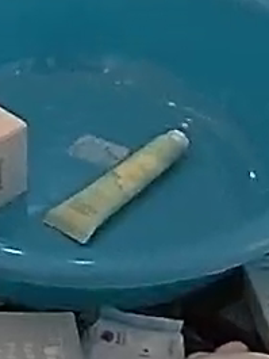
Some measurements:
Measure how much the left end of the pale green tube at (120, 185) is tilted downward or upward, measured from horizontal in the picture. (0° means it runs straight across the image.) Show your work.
Ends: left (53, 235); right (185, 133)
Result: 38° down.

